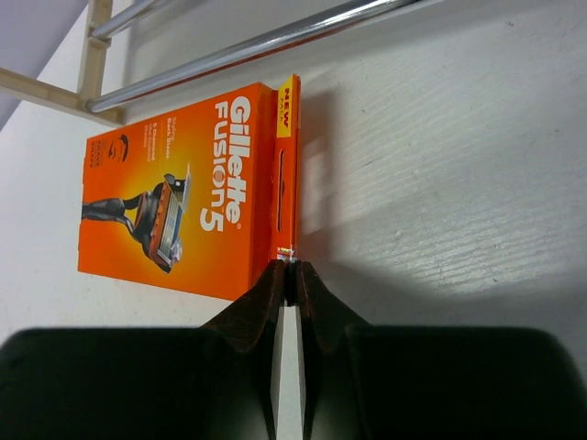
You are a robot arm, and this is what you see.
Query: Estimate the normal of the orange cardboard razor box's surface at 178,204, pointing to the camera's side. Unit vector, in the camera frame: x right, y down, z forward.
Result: (-0.59, -0.06, -0.81)
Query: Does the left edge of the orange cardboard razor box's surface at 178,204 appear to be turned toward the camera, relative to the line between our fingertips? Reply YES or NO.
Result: NO
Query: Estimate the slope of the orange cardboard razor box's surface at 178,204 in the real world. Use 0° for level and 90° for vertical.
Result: 3 deg.
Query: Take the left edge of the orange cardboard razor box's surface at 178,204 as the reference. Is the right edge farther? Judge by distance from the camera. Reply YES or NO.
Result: NO
